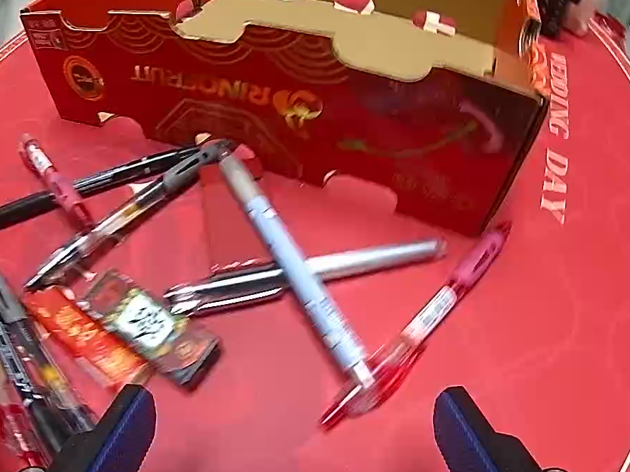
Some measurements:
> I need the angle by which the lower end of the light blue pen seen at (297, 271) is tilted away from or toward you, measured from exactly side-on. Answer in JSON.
{"direction": "toward", "degrees": 29}
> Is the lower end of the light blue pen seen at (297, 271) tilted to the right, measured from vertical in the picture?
yep
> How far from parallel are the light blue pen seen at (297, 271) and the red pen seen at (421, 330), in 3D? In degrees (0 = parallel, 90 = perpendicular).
72 deg
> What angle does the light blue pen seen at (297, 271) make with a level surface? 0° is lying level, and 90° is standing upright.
2 deg
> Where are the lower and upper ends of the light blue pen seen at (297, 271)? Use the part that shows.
(369, 386) and (225, 156)
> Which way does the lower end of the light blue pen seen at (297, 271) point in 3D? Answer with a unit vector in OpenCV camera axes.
[0.50, 0.73, -0.47]
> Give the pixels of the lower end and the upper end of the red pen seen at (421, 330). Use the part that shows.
(328, 433) and (506, 221)
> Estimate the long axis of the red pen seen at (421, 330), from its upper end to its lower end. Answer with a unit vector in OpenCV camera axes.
[-0.68, 0.61, -0.41]
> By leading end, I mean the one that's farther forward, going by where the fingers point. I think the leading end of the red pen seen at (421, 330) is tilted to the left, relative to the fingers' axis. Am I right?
nope
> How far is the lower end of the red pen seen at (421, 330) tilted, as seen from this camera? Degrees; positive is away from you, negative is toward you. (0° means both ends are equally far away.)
-28
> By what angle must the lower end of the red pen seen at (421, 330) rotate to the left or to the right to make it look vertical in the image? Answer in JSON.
{"turn": "right", "degrees": 40}
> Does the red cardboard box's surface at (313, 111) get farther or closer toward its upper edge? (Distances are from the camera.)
closer
